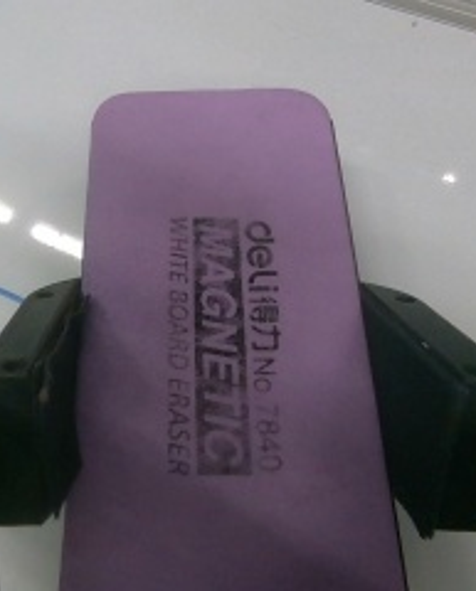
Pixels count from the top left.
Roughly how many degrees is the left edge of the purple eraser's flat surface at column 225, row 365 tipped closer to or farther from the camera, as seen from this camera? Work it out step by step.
Normal (right, down, forward): x=0.07, y=-0.39, z=-0.92
Result: 3 degrees closer
